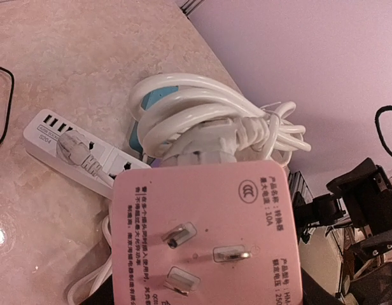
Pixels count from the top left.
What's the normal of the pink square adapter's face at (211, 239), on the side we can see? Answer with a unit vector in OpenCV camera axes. [-0.04, -0.39, -0.92]
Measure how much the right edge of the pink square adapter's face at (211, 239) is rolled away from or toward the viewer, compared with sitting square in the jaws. 0°
